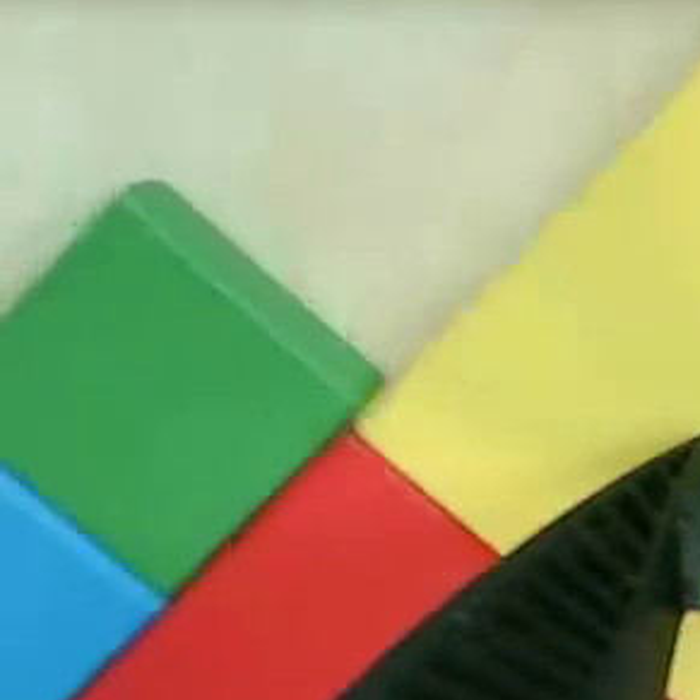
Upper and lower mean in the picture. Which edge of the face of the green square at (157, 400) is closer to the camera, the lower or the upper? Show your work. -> Normal (right, down, forward): x=-0.36, y=0.26, z=-0.90
Result: Upper
